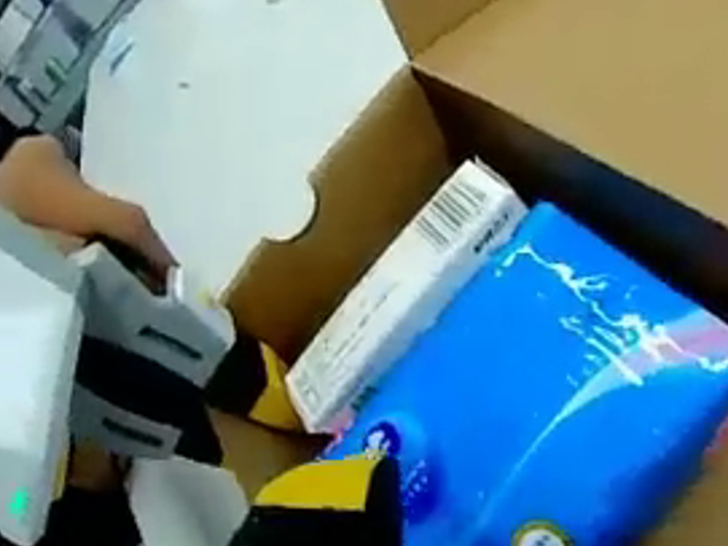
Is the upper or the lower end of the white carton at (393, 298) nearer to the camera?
Upper

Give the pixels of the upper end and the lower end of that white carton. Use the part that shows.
(499, 178) and (294, 420)

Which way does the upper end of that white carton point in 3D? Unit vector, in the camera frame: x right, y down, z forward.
(0.65, -0.74, -0.14)

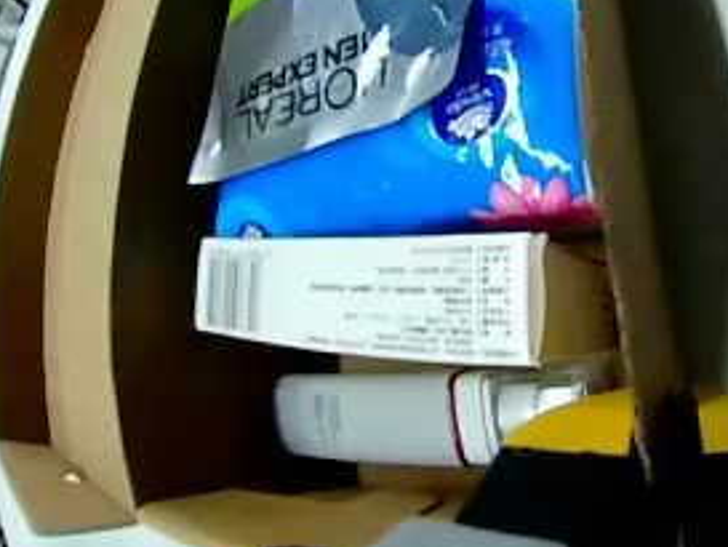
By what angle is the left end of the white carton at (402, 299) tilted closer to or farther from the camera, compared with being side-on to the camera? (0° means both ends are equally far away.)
39 degrees farther

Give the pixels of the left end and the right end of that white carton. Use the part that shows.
(195, 290) and (612, 293)

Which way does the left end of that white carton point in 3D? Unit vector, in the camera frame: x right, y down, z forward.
(-0.80, 0.02, 0.60)

